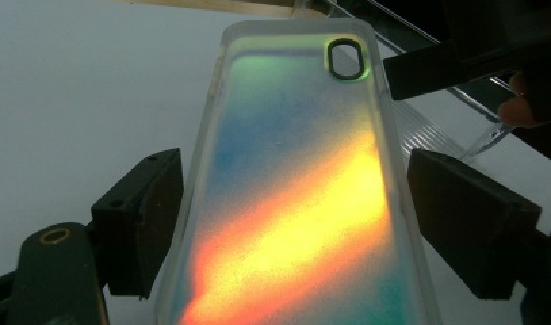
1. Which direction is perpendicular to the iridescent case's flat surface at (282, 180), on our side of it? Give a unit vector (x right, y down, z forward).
x=-0.01, y=-0.46, z=-0.89
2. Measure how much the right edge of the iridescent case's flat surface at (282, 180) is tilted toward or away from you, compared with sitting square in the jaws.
3° toward.
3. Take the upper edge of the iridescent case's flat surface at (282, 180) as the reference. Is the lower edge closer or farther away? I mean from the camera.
Closer.
